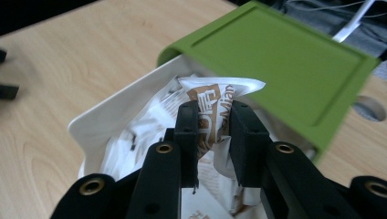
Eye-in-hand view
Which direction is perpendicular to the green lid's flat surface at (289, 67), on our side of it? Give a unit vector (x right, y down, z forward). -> [0.06, -0.60, -0.80]
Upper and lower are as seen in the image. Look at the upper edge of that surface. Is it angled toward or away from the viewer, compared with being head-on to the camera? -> away
